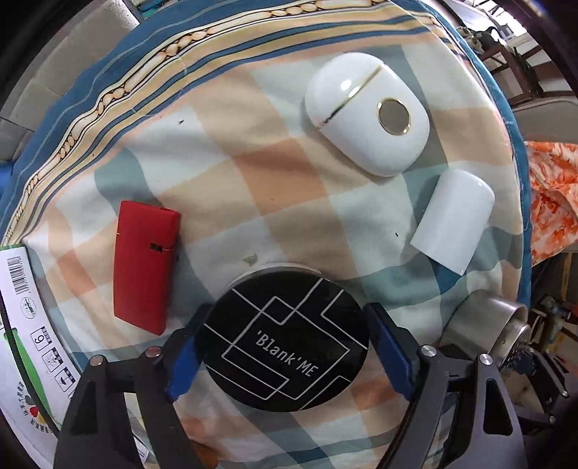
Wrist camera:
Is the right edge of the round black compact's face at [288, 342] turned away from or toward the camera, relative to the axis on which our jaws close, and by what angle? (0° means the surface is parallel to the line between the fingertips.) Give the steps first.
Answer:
Normal (right, down, forward): [0.06, 0.03, -1.00]
Line between the fingertips: [1.00, 0.01, 0.01]
Result: 3 degrees away.
